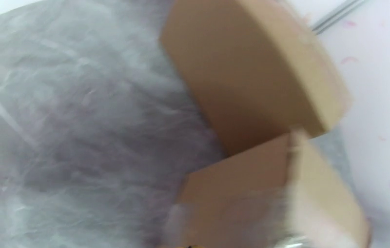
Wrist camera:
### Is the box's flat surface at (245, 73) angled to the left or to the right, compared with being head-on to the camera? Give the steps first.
Normal (right, down, forward): [-0.78, 0.39, -0.50]
Result: To the left.

